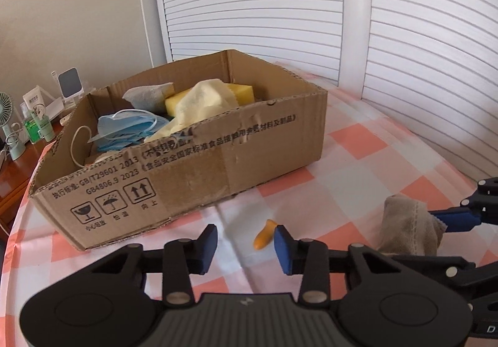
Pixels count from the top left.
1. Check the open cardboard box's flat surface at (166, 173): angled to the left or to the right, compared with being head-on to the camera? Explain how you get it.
Normal (right, down, forward): [0.43, 0.59, -0.69]
Result: right
